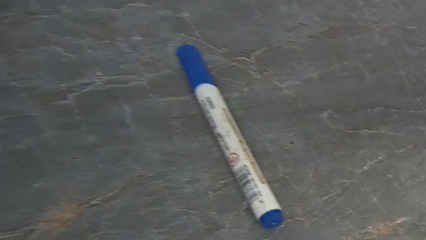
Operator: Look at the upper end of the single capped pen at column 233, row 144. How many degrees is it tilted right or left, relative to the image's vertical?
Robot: 27 degrees left
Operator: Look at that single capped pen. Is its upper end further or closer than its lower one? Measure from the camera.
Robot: further
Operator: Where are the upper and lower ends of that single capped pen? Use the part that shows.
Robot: column 182, row 45 and column 275, row 228
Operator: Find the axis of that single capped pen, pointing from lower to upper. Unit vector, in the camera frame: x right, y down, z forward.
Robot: [-0.29, -0.73, 0.62]
